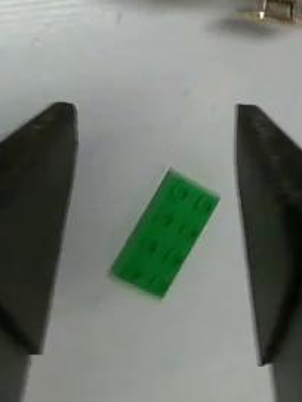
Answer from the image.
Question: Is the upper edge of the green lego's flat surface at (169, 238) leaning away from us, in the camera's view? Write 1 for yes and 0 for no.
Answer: 0

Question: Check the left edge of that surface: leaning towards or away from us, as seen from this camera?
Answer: Towards.

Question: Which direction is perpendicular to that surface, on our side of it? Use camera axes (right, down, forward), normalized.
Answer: x=0.21, y=0.28, z=-0.94

